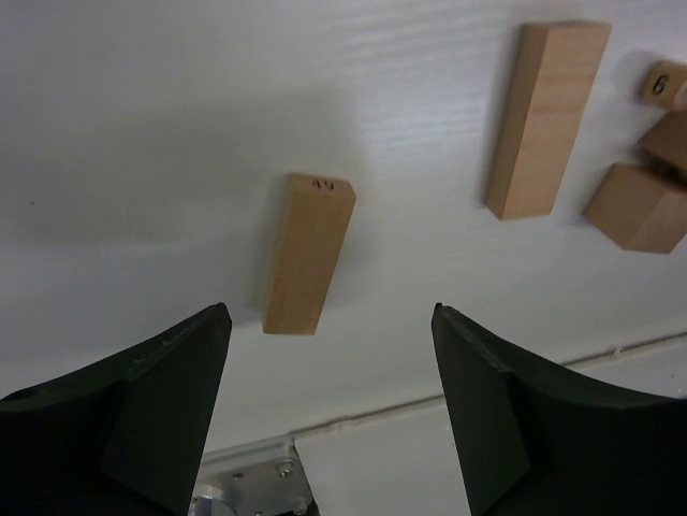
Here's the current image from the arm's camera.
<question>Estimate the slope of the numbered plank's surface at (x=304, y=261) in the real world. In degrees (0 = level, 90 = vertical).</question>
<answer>2 degrees</answer>
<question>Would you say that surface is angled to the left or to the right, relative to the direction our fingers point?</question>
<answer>right</answer>
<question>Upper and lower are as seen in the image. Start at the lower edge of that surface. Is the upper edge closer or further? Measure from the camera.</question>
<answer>closer</answer>
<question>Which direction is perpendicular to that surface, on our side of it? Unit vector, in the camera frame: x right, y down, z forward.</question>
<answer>x=0.18, y=0.60, z=-0.78</answer>
